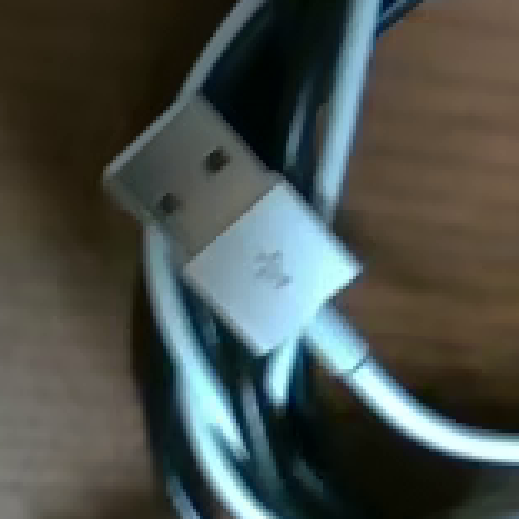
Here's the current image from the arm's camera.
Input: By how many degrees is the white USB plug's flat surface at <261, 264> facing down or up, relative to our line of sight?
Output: 13° down
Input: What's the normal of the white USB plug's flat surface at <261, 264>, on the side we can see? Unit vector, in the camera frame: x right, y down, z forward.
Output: [0.28, 0.21, -0.94]
